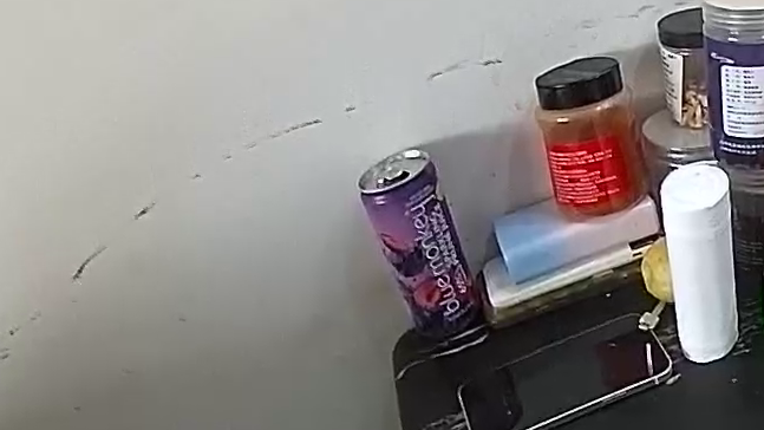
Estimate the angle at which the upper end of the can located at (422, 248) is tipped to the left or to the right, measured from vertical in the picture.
21° left
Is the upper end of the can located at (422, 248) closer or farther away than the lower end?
closer
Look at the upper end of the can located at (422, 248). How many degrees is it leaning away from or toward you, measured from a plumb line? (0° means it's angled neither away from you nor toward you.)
2° away
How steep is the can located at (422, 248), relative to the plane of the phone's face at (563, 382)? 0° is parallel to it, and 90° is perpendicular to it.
88°
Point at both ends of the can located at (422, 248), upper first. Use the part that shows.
(388, 156) and (459, 339)
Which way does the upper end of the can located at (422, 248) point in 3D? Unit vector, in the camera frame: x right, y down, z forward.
(-0.37, -0.83, -0.42)
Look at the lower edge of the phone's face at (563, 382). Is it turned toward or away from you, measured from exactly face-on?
toward
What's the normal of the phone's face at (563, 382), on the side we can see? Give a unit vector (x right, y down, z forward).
(-0.37, -0.81, -0.45)
